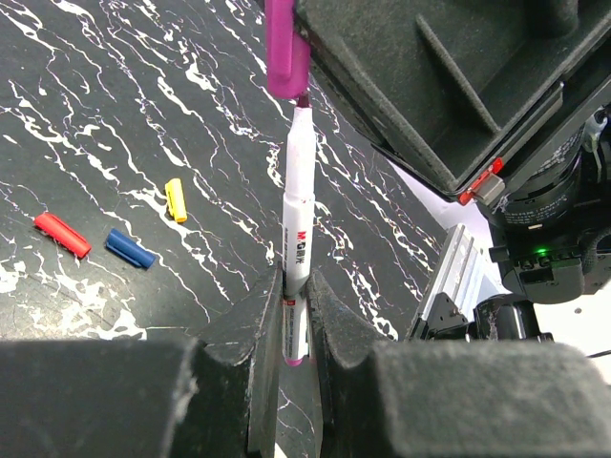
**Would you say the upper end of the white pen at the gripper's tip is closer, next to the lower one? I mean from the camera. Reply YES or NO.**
YES

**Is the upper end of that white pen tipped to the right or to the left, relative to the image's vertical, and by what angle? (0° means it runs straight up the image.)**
to the right by 2°

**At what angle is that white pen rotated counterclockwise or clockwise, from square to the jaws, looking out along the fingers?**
clockwise by 2°

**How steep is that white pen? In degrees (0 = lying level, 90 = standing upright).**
51°

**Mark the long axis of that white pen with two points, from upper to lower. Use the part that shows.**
column 302, row 94 and column 293, row 365

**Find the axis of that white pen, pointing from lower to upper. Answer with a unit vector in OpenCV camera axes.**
[0.04, -0.77, -0.63]

